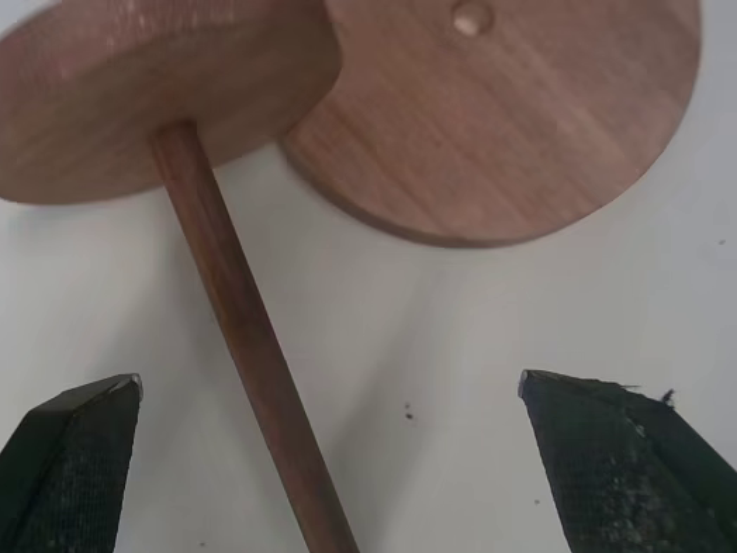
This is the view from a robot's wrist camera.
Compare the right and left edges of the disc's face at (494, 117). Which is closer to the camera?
Left
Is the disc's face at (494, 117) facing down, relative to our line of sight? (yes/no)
No
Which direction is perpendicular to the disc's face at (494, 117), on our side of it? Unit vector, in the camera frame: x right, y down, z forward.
x=0.12, y=-0.21, z=-0.97
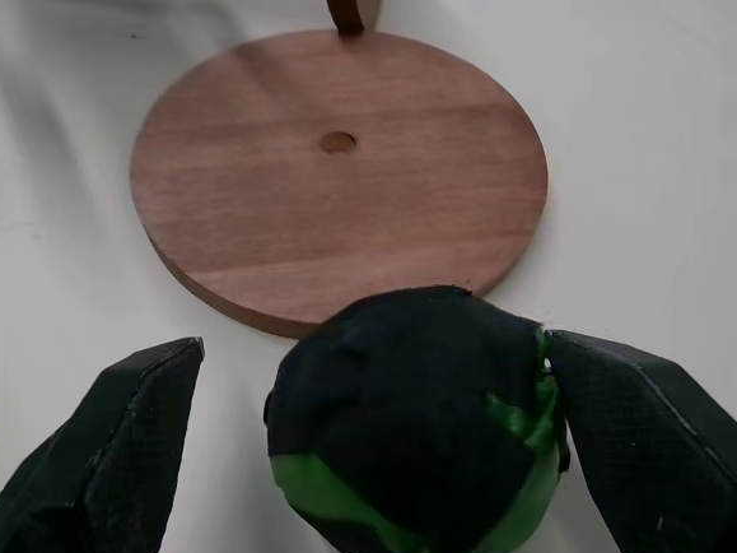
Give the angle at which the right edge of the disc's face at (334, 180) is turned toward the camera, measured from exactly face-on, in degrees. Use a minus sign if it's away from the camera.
-3
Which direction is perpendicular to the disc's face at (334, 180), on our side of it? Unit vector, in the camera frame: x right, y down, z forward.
x=0.10, y=-0.56, z=-0.83
